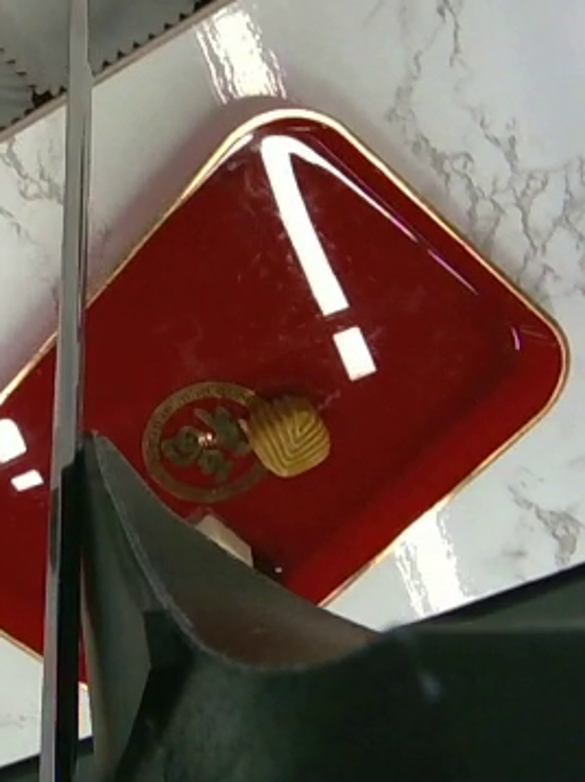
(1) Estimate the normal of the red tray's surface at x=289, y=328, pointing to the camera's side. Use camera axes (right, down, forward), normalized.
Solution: (0.27, 0.43, -0.87)
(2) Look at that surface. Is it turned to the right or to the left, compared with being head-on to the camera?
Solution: Right
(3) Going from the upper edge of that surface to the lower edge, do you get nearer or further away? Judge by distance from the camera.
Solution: Further away
